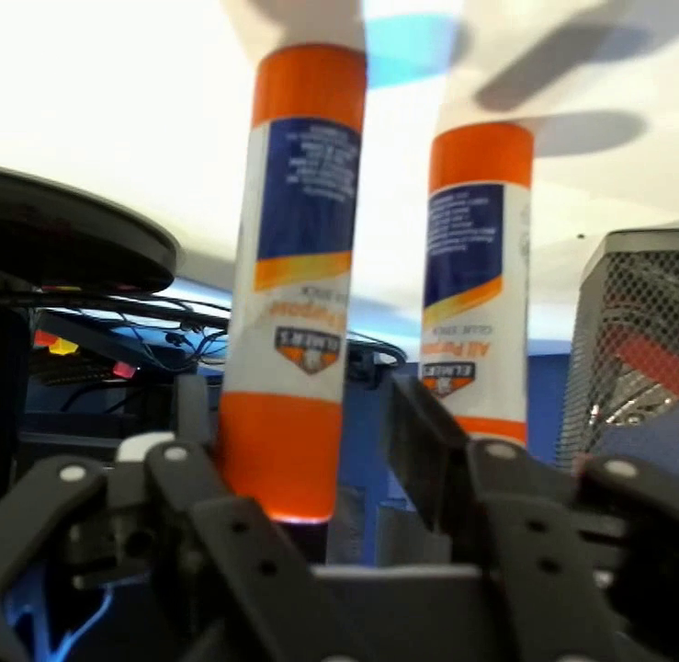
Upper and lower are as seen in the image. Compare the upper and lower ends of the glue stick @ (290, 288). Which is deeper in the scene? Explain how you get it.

Ends: upper (311, 44); lower (271, 519)
Axis, lower to upper (right, down, forward): (0.07, -0.99, 0.16)
Result: the upper end

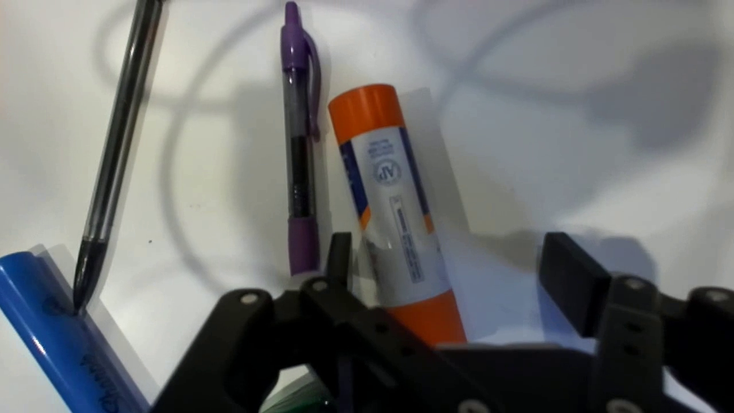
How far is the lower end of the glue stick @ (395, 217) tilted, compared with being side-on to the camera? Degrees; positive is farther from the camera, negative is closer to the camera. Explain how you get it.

Ends: lower (431, 350); upper (360, 87)
Axis, upper to lower (right, down, forward): (0.26, 0.96, -0.07)
Result: -2

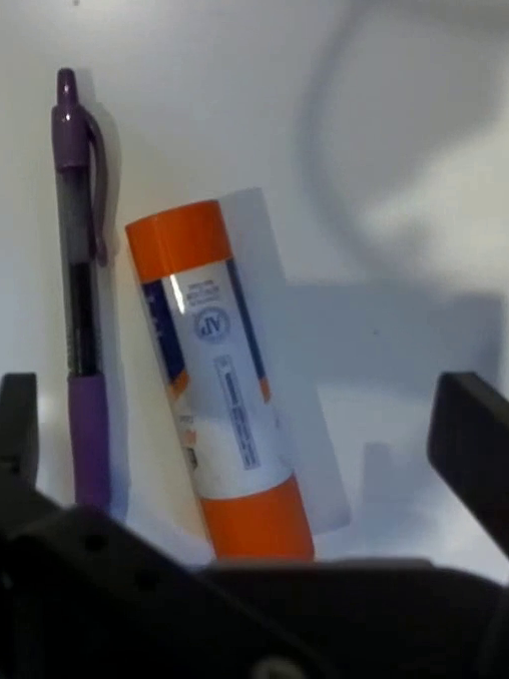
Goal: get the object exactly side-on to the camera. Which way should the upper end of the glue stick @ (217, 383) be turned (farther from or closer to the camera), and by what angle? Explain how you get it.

Ends: upper (173, 208); lower (264, 569)
Axis, lower to upper (right, down, forward): (-0.23, -0.97, -0.12)
Result: turn it farther from the camera by 10°

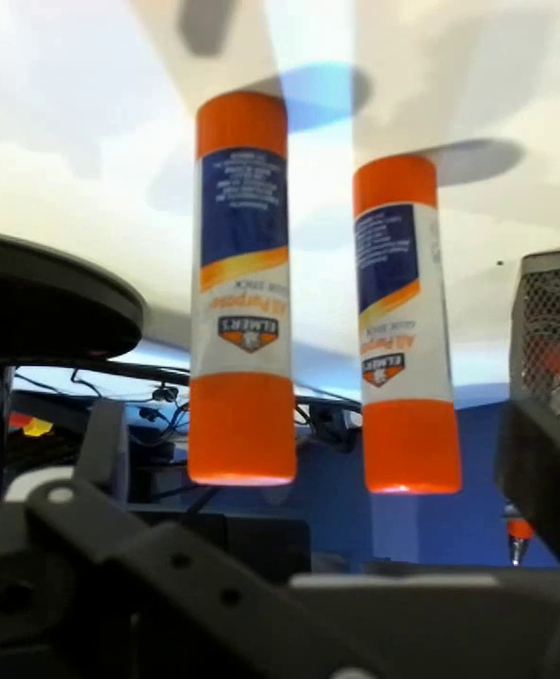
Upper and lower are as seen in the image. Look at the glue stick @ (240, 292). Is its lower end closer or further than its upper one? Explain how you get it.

Ends: lower (242, 485); upper (239, 91)
Axis, upper to lower (right, down, forward): (0.02, 0.96, -0.28)
Result: closer

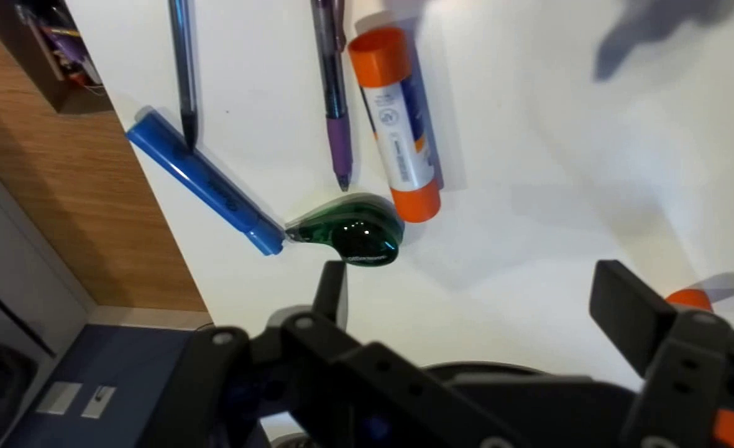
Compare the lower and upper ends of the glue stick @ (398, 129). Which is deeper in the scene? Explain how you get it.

Ends: upper (372, 30); lower (422, 221)
Axis, lower to upper (right, down, forward): (-0.27, -0.72, -0.64)
Result: the lower end

